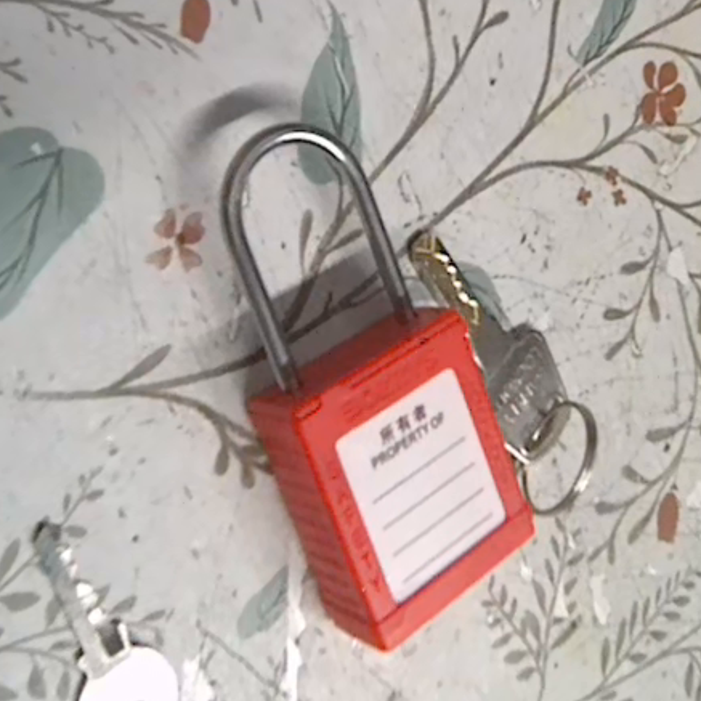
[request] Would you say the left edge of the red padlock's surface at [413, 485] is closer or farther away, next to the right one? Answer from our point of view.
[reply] Closer
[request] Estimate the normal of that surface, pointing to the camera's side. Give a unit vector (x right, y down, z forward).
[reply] (0.49, 0.06, -0.87)
